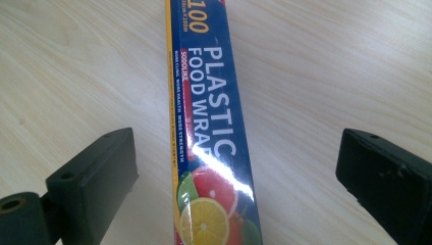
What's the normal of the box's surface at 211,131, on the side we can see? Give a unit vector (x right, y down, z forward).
(0.02, -0.35, -0.94)
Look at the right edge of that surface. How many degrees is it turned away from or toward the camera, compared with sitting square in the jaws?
away from the camera by 1°
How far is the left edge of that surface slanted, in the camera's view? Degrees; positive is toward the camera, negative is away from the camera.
0
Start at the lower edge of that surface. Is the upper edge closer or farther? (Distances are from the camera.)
farther
